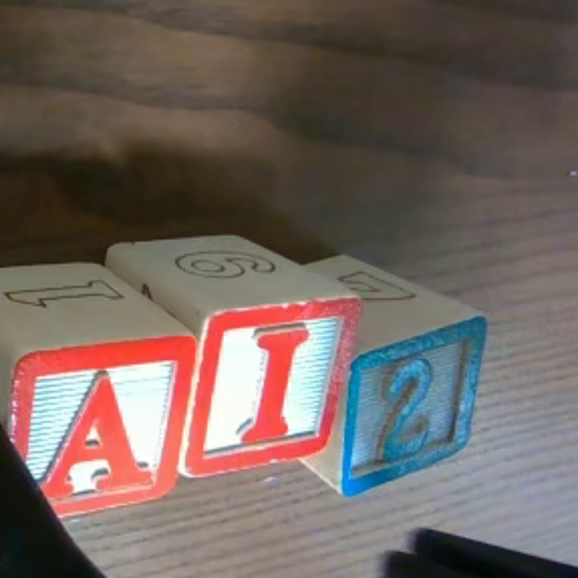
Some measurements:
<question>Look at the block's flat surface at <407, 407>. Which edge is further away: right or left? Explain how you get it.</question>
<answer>Normal (right, down, forward): x=0.67, y=0.33, z=-0.66
Result: right</answer>
